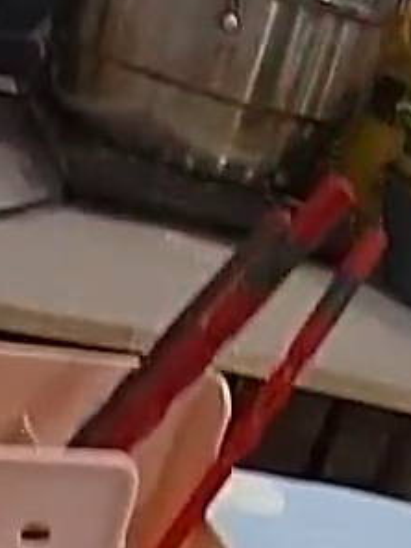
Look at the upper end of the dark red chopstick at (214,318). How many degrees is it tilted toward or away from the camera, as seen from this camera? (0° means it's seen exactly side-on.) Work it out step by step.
Ends: upper (343,178); lower (85,458)
Axis, lower to upper (right, down, forward): x=0.66, y=-0.74, z=-0.11
Result: Toward the camera by 8 deg.
